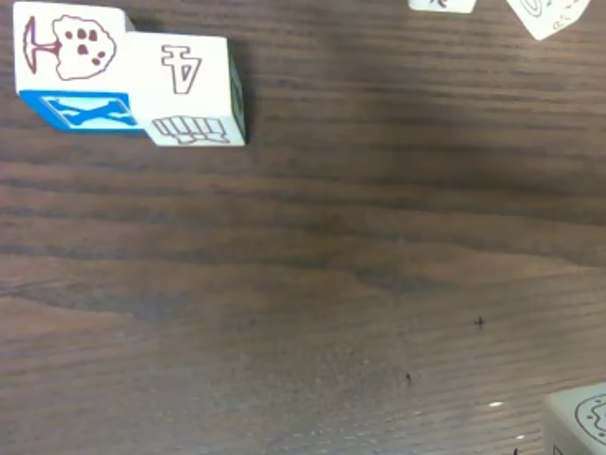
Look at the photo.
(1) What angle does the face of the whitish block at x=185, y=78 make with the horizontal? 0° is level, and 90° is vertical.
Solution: 1 degree
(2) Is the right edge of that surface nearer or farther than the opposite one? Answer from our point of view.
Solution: nearer
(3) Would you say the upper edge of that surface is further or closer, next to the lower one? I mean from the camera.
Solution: further
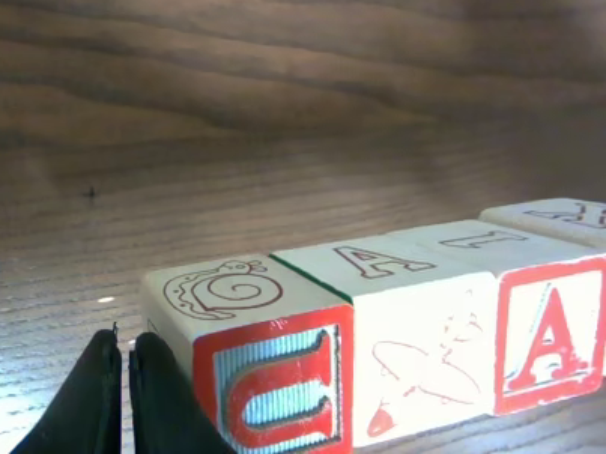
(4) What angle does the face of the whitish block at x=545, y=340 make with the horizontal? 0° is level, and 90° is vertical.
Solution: 11 degrees
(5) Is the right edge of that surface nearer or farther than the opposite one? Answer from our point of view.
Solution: farther
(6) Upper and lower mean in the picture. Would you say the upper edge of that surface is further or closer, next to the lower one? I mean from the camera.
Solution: closer
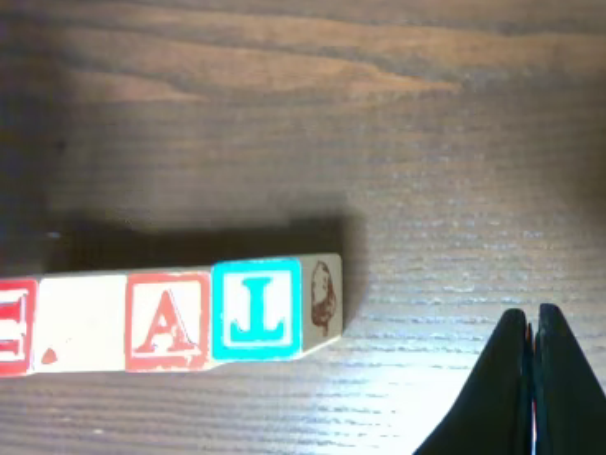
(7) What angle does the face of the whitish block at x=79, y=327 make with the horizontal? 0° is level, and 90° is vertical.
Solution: 0 degrees
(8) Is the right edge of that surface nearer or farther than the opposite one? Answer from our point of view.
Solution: nearer
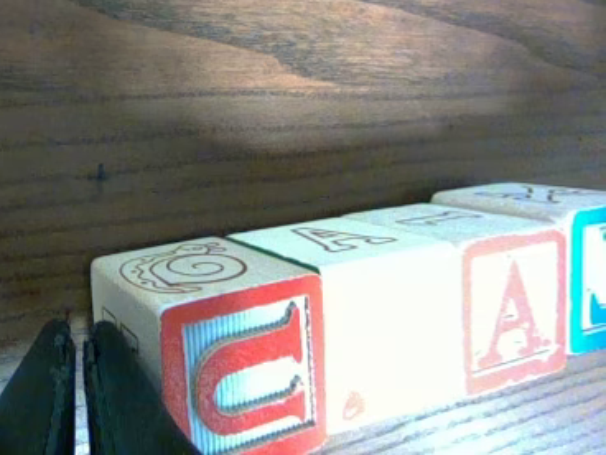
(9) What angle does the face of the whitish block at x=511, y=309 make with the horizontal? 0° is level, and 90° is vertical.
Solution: 1 degree
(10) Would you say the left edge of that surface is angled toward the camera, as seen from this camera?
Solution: yes
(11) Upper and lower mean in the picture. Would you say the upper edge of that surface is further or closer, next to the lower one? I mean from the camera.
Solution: closer
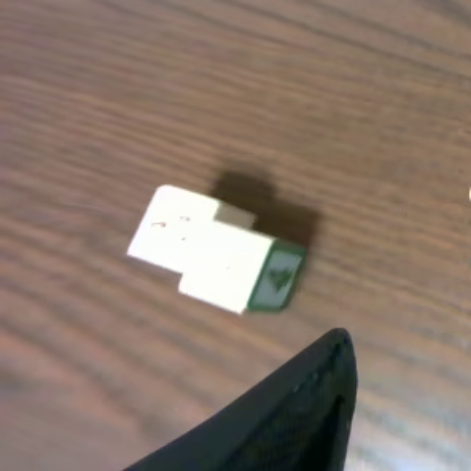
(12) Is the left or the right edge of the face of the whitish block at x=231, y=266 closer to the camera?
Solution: right
